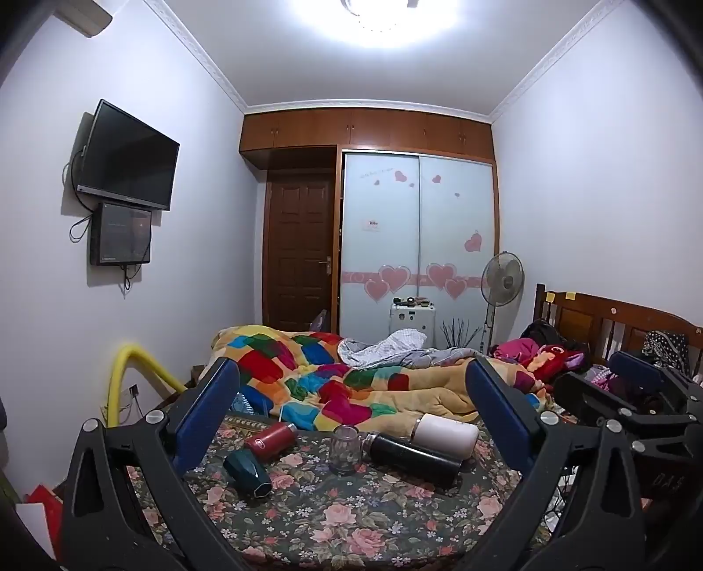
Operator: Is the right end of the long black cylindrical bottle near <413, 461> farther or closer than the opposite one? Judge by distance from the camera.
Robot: closer
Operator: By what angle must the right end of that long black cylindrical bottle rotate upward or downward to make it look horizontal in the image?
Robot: turn it 21° upward
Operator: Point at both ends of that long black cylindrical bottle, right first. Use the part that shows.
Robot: <457, 476> and <370, 443>
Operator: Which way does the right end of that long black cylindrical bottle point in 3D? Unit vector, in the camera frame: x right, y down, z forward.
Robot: x=0.80, y=0.12, z=-0.59
